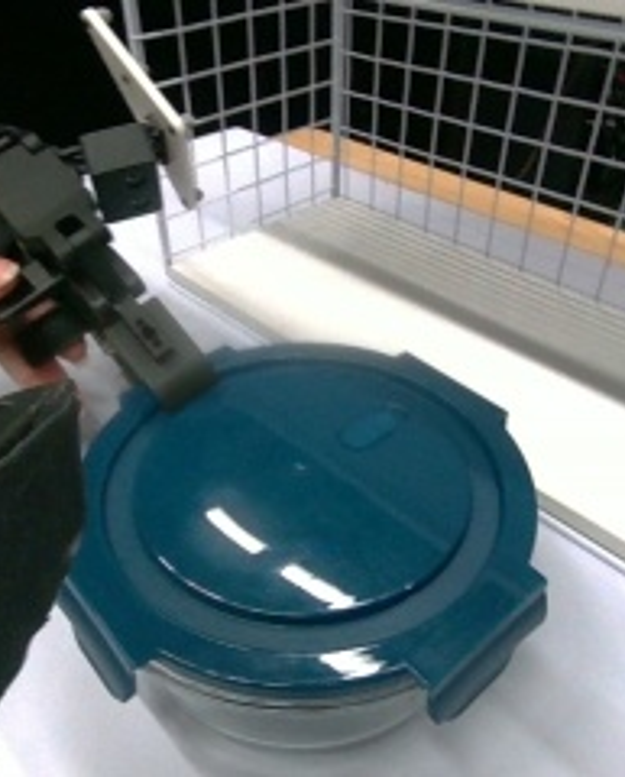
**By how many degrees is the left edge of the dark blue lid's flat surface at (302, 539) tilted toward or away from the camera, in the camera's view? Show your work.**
Normal (right, down, forward): [0.01, -0.77, -0.64]
Result: 0°

